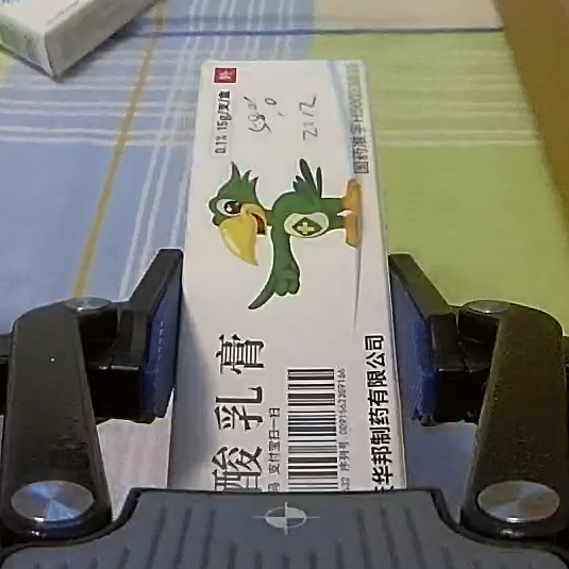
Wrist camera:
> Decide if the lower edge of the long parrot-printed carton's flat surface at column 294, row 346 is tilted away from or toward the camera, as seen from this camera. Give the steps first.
Normal (right, down, forward): x=-0.02, y=-0.42, z=-0.91
Result: toward
